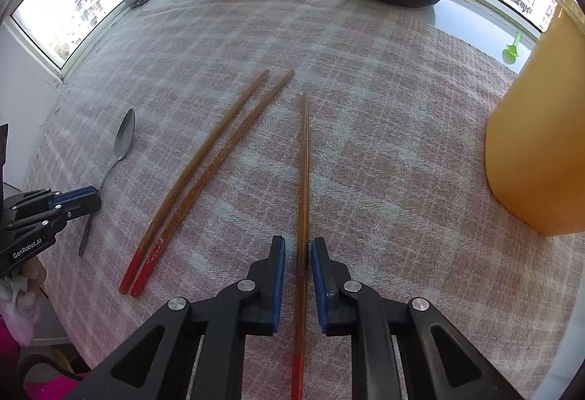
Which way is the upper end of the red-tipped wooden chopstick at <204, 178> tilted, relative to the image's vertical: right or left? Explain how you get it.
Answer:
Ends: upper <294, 70>; lower <133, 296>
Result: Right
